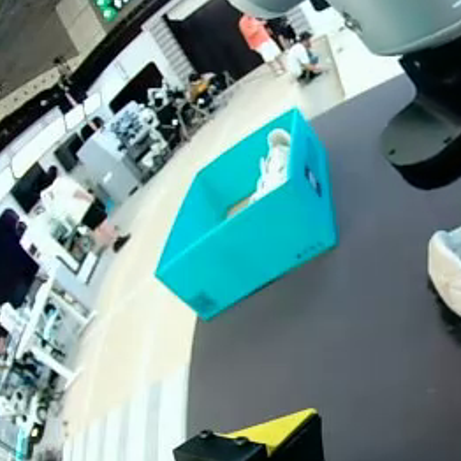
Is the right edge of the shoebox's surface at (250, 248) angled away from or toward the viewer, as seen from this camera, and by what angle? 4 deg toward.
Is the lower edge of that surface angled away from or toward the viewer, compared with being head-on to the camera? Away.
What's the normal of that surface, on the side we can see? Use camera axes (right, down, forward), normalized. [-0.10, 0.59, -0.80]
